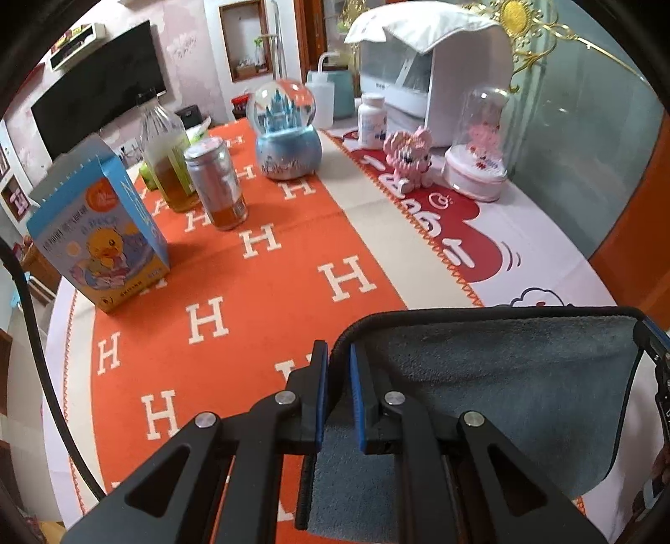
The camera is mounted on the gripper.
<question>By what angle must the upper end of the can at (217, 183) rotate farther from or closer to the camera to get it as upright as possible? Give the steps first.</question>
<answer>Ends: upper (204, 137); lower (232, 229)
Axis, lower to upper (right, down, forward): [-0.03, -0.68, -0.73]
Up: [-0.04, -0.60, -0.80]
Result: Turn it 5 degrees closer to the camera</answer>
